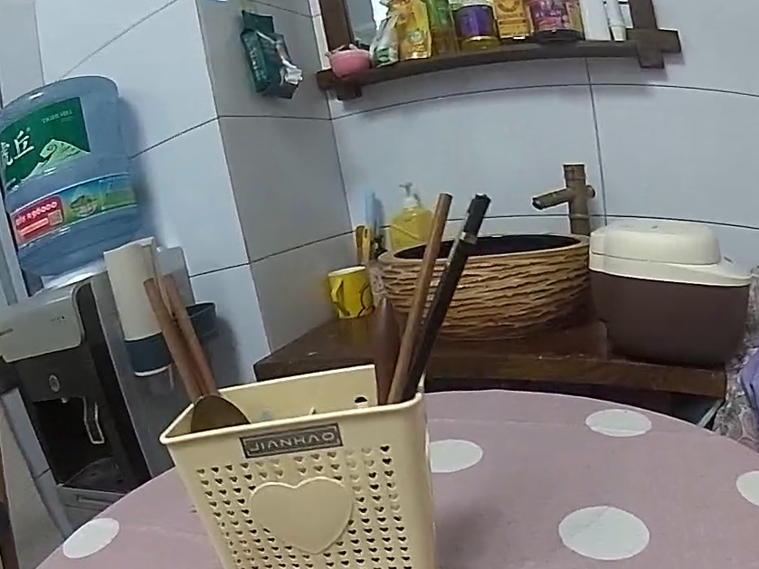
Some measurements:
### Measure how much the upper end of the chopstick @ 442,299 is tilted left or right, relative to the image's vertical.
21 degrees right

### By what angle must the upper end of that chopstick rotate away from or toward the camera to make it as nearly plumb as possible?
Turn it 2 degrees toward the camera

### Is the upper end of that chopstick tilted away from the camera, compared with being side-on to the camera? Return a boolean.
False

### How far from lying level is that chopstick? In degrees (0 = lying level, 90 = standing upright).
62 degrees

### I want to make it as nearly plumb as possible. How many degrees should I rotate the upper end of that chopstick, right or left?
Turn it 28 degrees left

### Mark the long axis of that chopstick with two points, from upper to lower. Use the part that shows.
484,195 and 401,406

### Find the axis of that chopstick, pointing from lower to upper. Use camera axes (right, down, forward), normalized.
[0.31, -0.94, -0.15]

